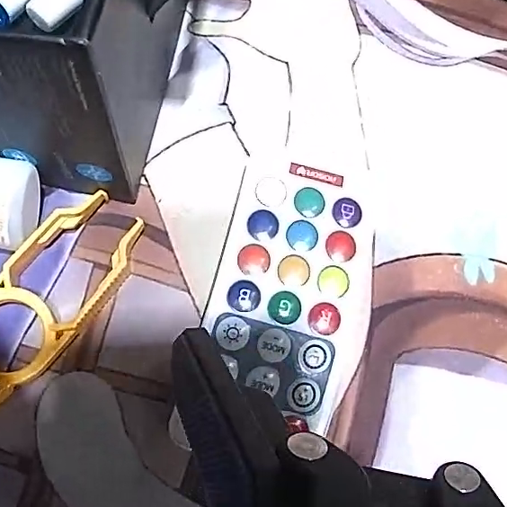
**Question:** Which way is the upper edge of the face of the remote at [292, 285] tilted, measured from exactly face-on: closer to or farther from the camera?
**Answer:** Farther.

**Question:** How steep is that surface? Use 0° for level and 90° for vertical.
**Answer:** 1°.

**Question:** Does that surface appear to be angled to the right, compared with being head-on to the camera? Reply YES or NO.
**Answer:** YES

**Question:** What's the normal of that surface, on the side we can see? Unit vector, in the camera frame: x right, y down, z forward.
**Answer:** (0.10, -0.27, -0.96)

